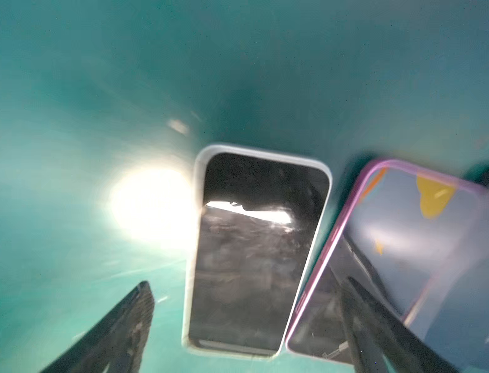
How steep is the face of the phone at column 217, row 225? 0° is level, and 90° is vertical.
1 degree

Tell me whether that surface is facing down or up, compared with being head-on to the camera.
down

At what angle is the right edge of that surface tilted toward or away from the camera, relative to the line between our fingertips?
toward by 1 degree

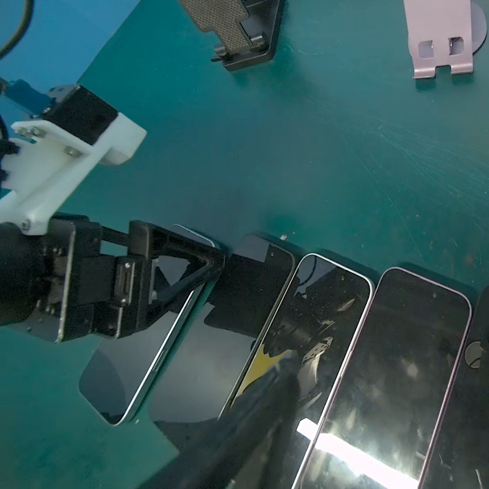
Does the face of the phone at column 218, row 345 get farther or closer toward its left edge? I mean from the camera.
farther

